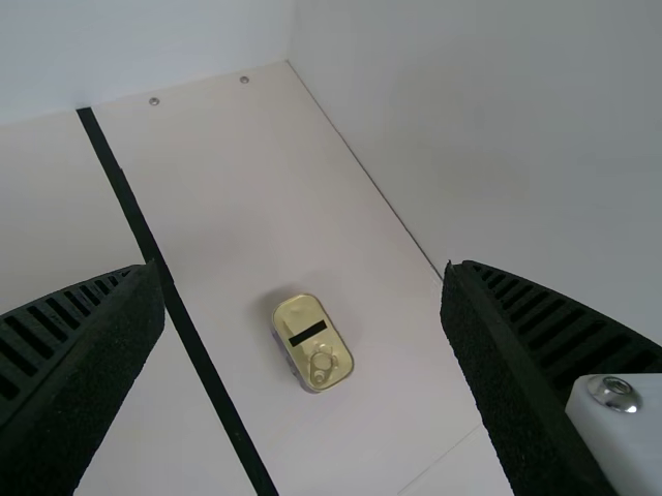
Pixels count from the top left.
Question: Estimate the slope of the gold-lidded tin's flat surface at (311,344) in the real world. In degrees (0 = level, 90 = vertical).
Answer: 2 deg

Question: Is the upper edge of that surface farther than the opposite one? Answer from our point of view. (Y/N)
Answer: Y

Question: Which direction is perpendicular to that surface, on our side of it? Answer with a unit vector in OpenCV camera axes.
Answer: x=0.17, y=-0.42, z=-0.89

